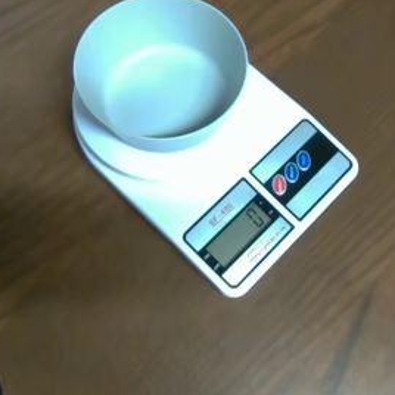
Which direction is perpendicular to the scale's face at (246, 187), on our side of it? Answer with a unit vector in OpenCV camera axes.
x=0.06, y=-0.28, z=-0.96
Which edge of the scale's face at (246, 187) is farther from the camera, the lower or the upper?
upper
